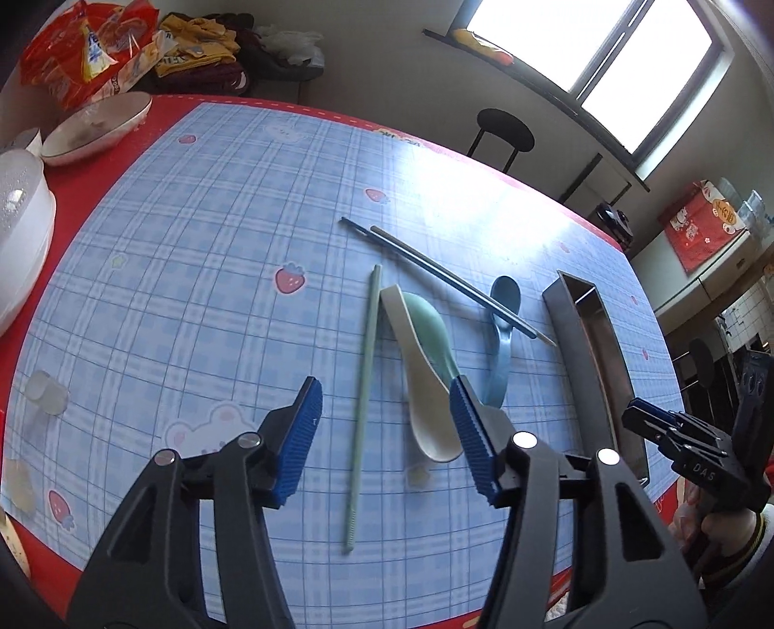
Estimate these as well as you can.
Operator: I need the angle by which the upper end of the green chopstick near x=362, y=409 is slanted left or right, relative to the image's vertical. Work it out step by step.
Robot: Ends: upper x=378, y=264; lower x=349, y=552
Result: Right by 6°.
